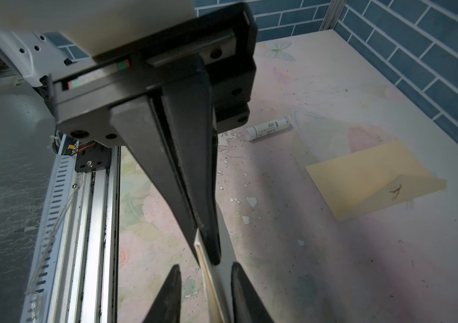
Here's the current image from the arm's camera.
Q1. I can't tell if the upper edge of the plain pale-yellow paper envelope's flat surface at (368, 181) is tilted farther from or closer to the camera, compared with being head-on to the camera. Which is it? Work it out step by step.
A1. Normal (right, down, forward): [0.07, -0.54, -0.84]
Result: Farther.

